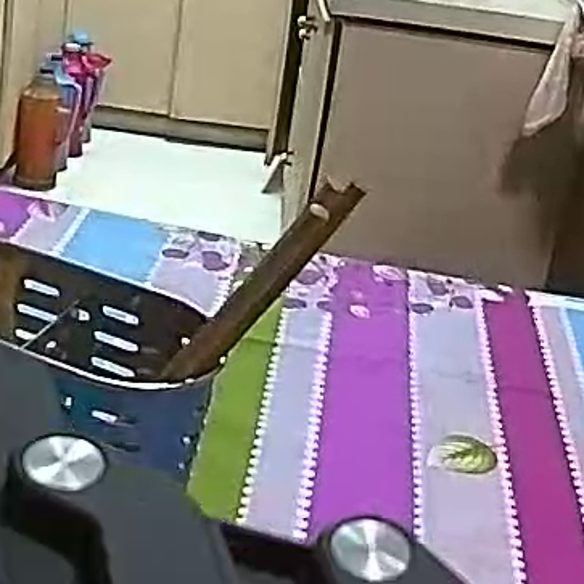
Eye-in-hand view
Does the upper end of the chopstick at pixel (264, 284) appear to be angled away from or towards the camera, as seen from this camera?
towards
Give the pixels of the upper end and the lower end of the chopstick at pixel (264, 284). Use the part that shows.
(352, 181) and (171, 384)
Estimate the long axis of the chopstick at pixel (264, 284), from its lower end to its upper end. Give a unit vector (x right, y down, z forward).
[0.62, -0.67, -0.41]
